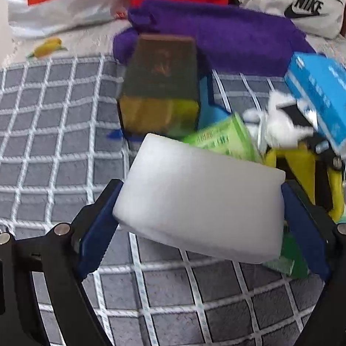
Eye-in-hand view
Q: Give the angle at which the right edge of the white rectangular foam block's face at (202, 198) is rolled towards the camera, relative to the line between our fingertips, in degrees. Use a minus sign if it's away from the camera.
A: -5
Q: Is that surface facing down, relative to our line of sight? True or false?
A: false
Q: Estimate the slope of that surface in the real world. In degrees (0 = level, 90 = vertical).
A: 6 degrees
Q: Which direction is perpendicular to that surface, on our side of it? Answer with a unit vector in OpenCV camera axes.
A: x=-0.01, y=-0.39, z=-0.92
